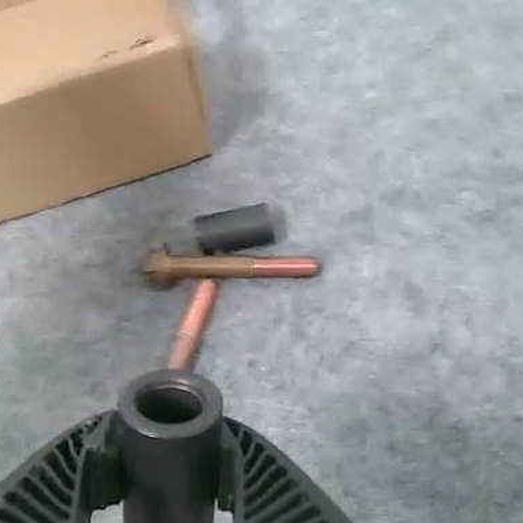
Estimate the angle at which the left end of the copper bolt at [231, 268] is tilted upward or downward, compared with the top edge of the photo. 1 degree down
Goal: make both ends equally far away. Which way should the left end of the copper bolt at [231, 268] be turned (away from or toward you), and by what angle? turn it 6 degrees toward me
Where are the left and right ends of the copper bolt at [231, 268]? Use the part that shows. [144, 268] and [319, 267]
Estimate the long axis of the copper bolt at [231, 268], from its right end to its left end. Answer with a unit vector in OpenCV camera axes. x=-1.00, y=0.01, z=0.05
